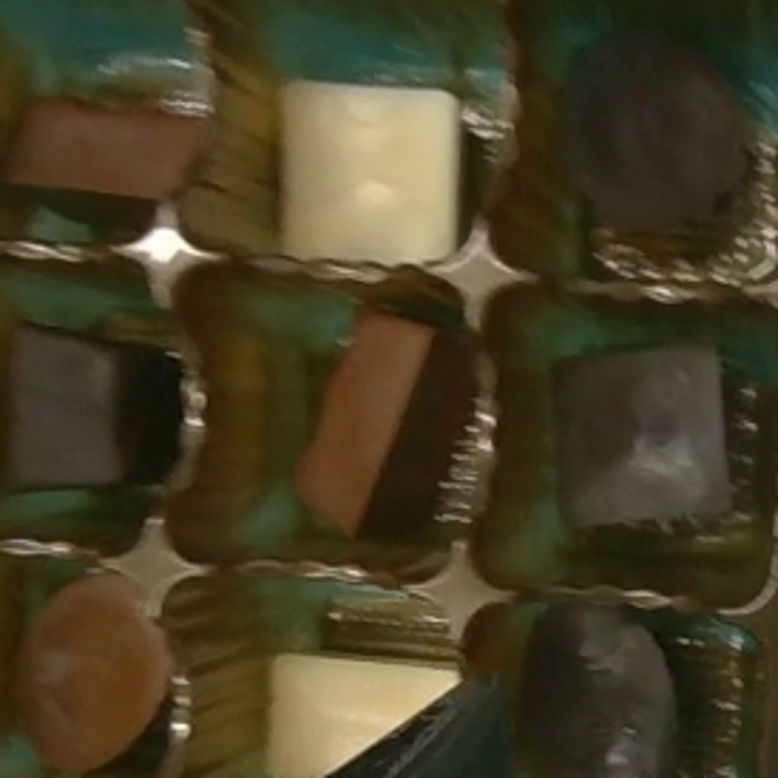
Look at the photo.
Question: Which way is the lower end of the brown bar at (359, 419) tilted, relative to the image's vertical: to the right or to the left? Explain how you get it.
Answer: Ends: lower (317, 523); upper (400, 315)
Result: To the left.

